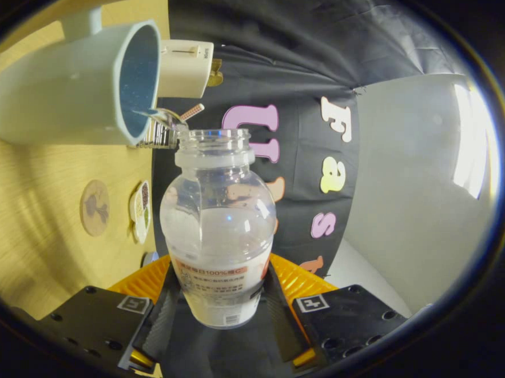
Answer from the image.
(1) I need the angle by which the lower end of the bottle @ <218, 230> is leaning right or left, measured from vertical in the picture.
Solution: right by 4°
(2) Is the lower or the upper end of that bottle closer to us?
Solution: upper
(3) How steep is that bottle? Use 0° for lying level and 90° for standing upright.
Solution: 5°
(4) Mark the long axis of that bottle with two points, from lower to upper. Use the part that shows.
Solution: <226, 328> and <213, 129>
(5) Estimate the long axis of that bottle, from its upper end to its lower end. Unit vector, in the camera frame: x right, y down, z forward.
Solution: [0.03, 0.99, 0.13]
